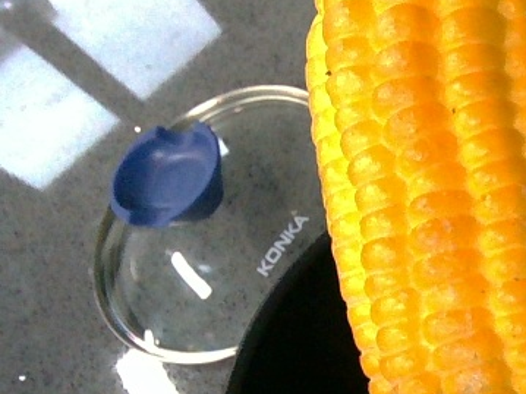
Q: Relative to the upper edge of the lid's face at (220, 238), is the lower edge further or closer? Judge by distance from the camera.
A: Closer
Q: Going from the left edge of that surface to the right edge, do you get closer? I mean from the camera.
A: Yes
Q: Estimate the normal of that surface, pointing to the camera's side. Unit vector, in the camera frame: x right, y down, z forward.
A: x=-0.50, y=-0.51, z=-0.70
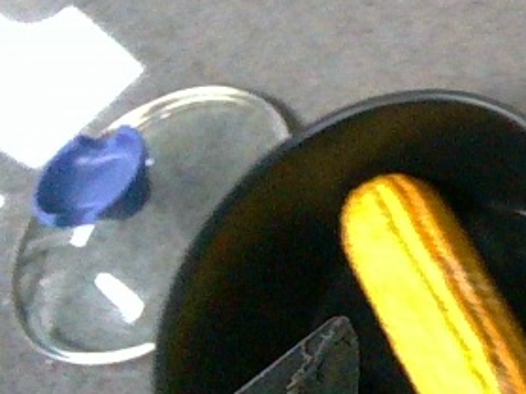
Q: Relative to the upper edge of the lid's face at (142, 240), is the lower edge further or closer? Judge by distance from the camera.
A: Closer
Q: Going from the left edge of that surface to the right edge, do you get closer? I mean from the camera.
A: Yes
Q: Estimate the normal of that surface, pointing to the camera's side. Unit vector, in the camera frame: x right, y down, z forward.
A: x=-0.51, y=-0.51, z=-0.69
